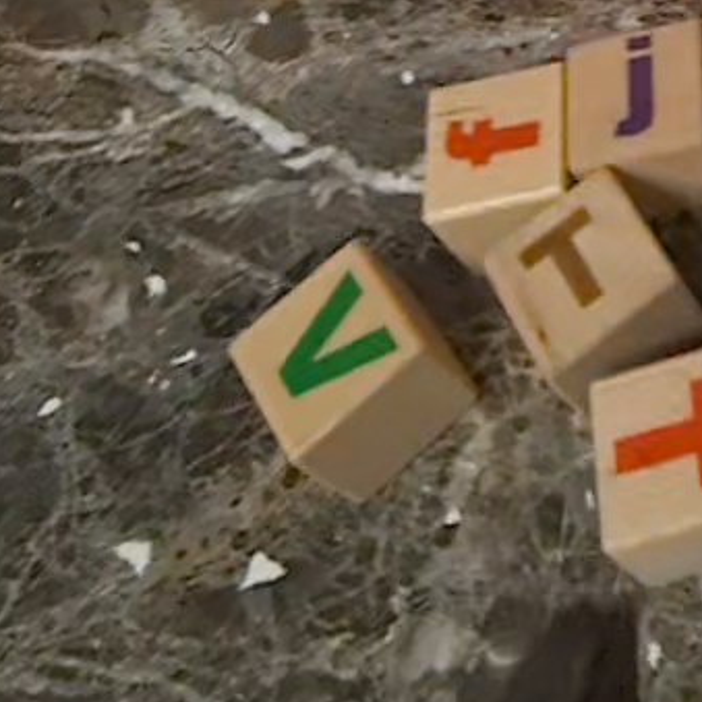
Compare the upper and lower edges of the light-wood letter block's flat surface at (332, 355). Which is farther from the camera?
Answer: the upper edge
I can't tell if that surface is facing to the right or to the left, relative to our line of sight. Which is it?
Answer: to the left
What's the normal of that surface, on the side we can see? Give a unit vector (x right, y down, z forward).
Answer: (-0.46, -0.33, -0.83)
